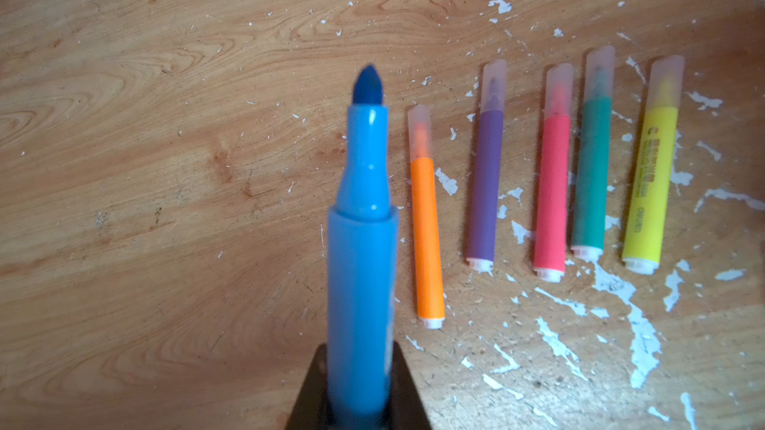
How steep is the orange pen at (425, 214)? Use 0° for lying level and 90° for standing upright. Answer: 1 degree
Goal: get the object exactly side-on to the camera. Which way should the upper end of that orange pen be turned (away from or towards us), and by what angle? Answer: turn it 10 degrees towards us
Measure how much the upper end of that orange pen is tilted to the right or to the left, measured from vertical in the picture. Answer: 3 degrees left
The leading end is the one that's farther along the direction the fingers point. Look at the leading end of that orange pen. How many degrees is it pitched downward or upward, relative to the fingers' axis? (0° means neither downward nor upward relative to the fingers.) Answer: 50 degrees up
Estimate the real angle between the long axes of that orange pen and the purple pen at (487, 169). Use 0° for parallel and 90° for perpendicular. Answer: 11 degrees
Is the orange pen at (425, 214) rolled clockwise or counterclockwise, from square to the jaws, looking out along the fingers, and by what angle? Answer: 0 degrees
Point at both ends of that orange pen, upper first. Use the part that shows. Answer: (418, 105) and (431, 328)
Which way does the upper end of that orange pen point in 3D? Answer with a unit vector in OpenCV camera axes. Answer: x=-0.03, y=-0.99, z=0.15
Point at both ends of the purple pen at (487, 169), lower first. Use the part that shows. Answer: (479, 272) and (496, 59)
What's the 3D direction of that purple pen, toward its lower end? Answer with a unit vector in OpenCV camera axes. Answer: x=-0.16, y=0.97, z=-0.16
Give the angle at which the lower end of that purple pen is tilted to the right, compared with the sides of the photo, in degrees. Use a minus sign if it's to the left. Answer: -5
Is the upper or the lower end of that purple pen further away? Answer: upper
